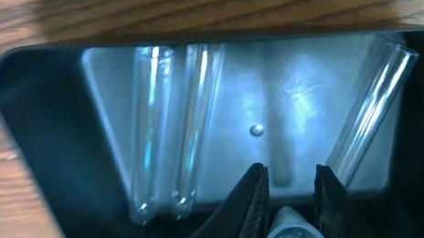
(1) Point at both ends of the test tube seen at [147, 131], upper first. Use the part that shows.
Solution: [155, 45] and [140, 224]
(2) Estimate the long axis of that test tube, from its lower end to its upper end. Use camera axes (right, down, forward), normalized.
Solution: [0.14, -0.86, -0.49]
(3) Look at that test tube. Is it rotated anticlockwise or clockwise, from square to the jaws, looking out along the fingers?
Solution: clockwise
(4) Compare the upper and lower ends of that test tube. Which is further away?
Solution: lower
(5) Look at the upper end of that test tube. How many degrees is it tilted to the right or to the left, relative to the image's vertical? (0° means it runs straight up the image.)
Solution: right by 5°
